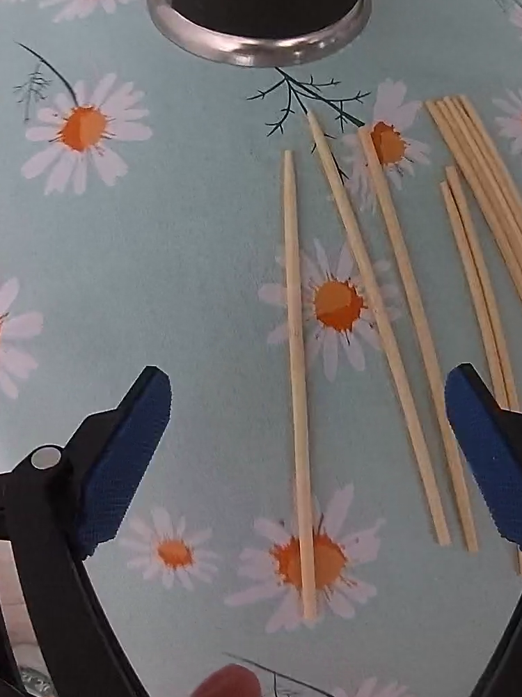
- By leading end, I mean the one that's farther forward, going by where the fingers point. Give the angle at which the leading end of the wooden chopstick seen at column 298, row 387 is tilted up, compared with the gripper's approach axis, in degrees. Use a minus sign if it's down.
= 61
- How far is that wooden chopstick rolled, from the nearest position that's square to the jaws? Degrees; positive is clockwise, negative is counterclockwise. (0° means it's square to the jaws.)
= -3
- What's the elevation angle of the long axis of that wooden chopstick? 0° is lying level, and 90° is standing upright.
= 0°
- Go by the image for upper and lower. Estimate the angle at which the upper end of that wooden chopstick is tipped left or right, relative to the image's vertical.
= left by 3°
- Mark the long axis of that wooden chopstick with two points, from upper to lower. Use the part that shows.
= column 288, row 150 and column 312, row 620
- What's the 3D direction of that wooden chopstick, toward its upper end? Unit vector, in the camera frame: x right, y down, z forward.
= (-0.03, -1.00, 0.04)
